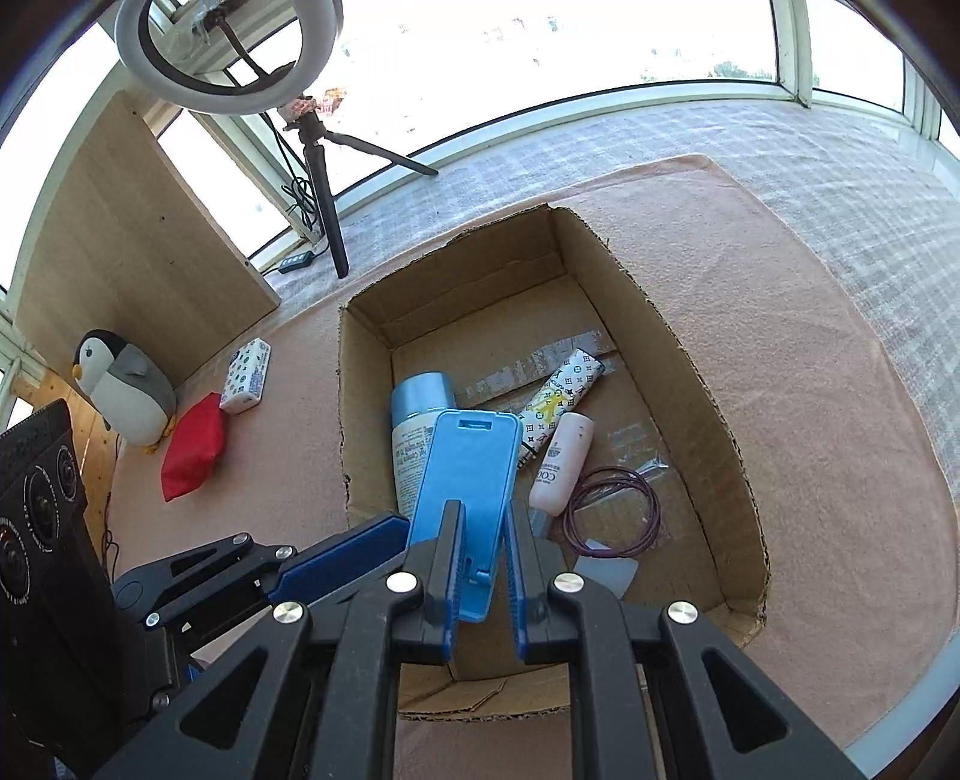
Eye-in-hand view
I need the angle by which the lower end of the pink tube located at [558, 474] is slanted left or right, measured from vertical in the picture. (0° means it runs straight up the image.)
Left by 21°.

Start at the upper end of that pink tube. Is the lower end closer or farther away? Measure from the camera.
Closer.

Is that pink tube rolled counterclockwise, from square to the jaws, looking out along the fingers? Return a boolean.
False

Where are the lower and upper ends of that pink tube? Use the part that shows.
[535, 534] and [580, 414]

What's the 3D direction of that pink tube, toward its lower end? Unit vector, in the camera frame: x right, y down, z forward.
(-0.39, 0.87, -0.30)

